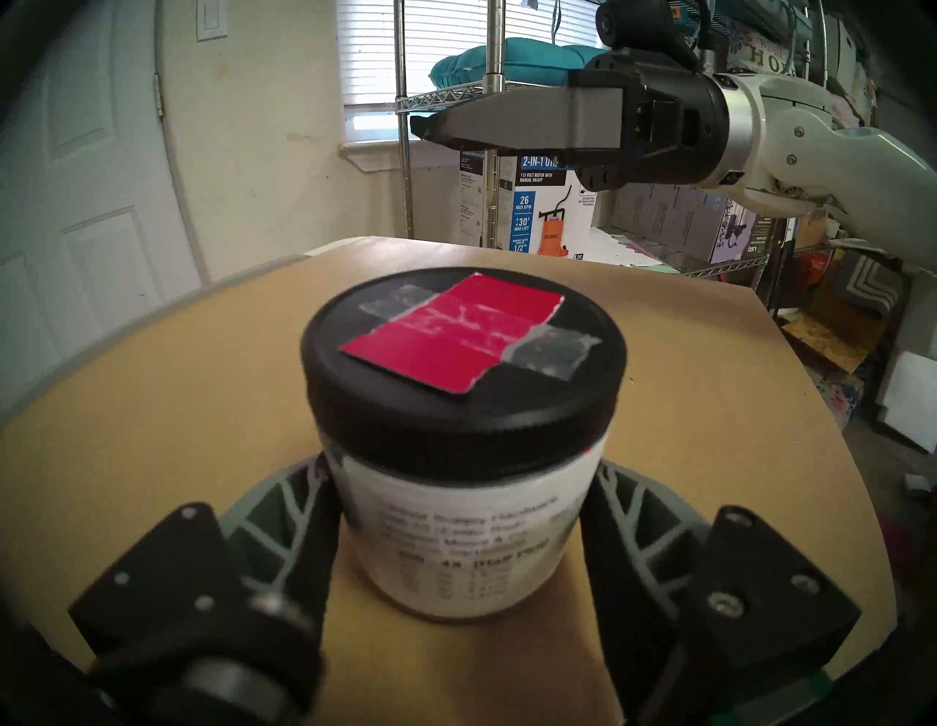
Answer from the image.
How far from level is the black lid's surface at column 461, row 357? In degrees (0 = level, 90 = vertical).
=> 6 deg
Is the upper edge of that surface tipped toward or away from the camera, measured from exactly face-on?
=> Away
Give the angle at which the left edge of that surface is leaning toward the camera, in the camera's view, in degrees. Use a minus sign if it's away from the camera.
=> 5
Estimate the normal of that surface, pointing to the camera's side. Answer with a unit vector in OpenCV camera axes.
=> [0.06, -0.77, -0.63]
